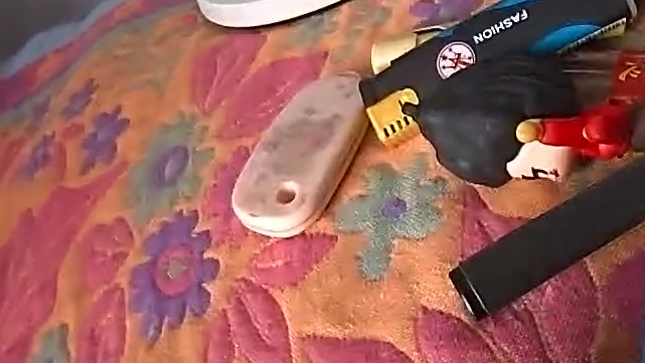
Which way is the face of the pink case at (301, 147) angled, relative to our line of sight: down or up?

Up.

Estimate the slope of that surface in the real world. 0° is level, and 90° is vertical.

1 degree.

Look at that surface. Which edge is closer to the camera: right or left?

Right.

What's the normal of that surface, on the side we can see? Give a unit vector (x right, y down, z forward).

[-0.42, -0.61, -0.67]

